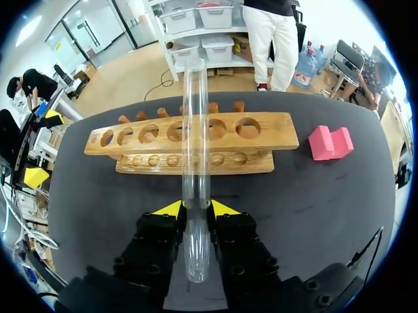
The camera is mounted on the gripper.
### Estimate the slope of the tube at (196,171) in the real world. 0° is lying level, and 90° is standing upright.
16 degrees

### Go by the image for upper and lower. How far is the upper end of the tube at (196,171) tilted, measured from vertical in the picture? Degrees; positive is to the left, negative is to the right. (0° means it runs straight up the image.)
0

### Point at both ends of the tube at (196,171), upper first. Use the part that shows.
(197,58) and (197,282)

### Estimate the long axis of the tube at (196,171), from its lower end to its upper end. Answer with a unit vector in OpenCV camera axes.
[-0.01, -1.00, 0.09]

